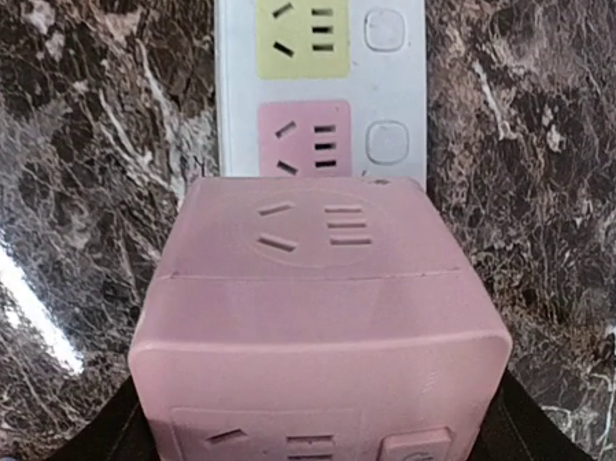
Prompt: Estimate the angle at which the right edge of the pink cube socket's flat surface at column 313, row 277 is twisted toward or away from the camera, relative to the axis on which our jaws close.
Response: 3 degrees away.

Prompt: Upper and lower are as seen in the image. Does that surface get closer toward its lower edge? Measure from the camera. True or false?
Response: True.

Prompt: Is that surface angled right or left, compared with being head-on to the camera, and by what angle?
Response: 4 degrees right.

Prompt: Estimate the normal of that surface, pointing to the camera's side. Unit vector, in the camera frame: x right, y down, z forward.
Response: (0.03, -0.85, -0.52)

